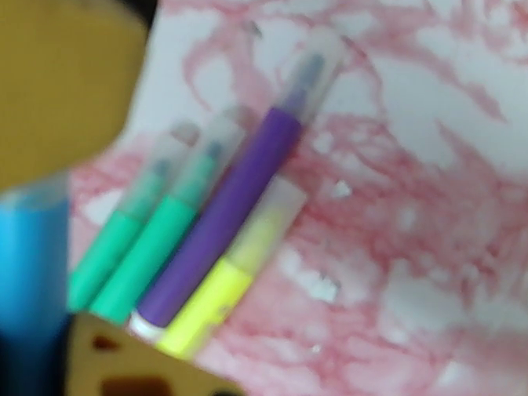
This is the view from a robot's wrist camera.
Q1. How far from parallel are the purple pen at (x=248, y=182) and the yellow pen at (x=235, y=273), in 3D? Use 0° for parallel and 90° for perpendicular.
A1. 2°

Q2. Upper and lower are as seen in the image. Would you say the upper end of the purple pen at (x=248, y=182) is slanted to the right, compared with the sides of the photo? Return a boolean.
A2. true

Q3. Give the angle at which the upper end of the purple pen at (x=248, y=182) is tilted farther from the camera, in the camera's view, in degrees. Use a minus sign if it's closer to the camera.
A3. 6

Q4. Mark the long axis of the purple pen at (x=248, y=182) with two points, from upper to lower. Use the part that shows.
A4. (x=333, y=31) and (x=145, y=323)

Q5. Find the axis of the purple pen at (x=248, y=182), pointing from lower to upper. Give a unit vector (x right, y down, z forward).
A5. x=0.55, y=-0.83, z=0.08

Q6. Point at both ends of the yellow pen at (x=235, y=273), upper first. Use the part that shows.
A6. (x=296, y=186) and (x=167, y=354)

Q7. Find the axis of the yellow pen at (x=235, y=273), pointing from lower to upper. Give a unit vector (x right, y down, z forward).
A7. x=0.57, y=-0.82, z=0.06

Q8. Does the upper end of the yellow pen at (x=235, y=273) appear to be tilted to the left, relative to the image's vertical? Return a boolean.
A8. false

